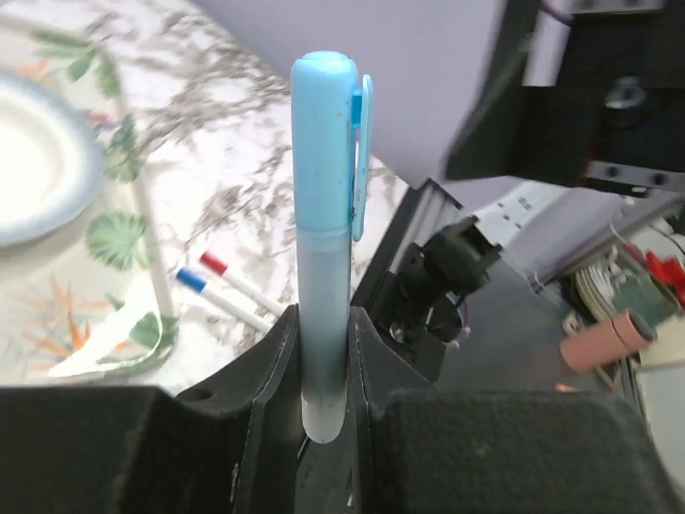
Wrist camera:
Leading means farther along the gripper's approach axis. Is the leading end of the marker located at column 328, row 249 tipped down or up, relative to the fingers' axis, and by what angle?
68 deg up
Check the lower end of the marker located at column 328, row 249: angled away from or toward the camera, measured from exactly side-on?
away
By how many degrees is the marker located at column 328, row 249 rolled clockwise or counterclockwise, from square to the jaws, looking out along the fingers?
3 deg clockwise
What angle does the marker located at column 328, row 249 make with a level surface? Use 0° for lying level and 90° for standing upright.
53 deg
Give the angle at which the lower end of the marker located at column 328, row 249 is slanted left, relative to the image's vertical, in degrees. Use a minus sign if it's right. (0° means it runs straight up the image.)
2
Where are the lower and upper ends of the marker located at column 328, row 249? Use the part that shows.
column 322, row 442 and column 334, row 52
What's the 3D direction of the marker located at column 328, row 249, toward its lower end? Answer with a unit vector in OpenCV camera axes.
x=-0.04, y=0.89, z=0.45
